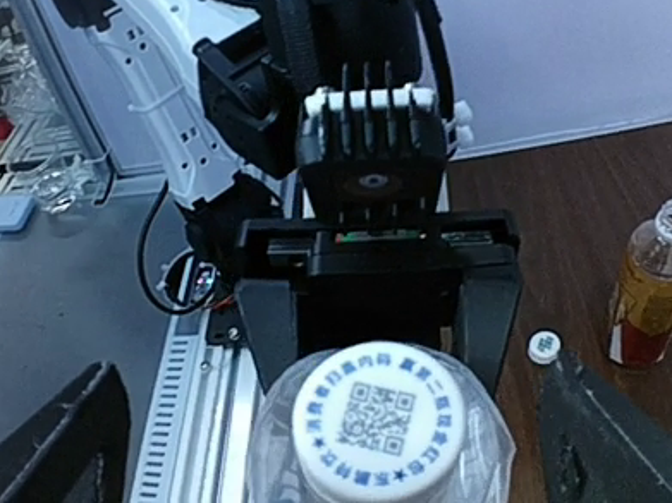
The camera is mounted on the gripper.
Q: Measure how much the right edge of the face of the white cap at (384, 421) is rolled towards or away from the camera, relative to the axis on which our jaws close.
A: away by 2 deg
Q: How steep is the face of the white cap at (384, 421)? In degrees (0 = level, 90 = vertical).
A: 22 deg
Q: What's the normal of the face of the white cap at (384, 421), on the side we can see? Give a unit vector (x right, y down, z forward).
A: [0.03, -0.37, -0.93]
